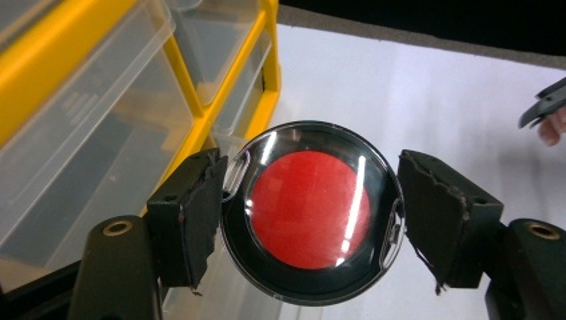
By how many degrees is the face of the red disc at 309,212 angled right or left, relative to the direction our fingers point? 0°
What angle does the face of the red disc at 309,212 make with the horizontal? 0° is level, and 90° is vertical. 8°
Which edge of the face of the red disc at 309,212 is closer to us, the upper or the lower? the lower edge
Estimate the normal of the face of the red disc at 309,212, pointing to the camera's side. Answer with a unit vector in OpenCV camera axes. [0.00, -0.39, -0.92]
